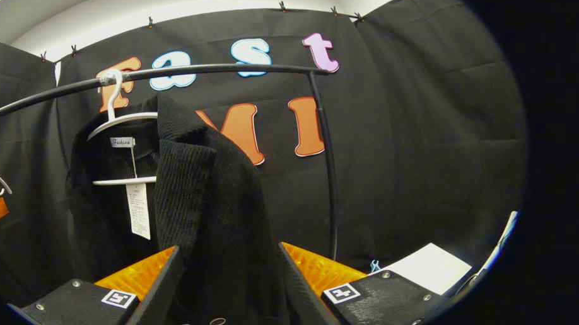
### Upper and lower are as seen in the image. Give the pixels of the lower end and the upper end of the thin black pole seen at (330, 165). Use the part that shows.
(331, 260) and (309, 71)

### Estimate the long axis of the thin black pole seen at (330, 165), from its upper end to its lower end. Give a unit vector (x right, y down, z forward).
[0.14, 0.99, 0.09]

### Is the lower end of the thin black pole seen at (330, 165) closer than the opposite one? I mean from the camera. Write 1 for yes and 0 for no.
0

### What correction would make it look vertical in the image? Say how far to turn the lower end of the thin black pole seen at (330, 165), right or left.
turn it 7° left

